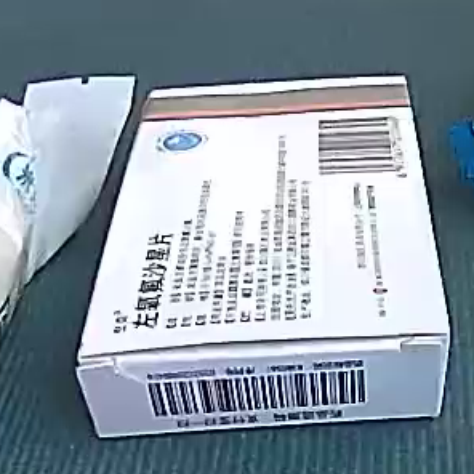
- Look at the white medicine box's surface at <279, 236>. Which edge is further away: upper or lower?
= upper
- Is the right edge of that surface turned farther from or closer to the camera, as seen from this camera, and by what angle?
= 6 deg closer
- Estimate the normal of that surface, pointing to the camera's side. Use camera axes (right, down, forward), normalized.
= (-0.09, -0.83, -0.56)
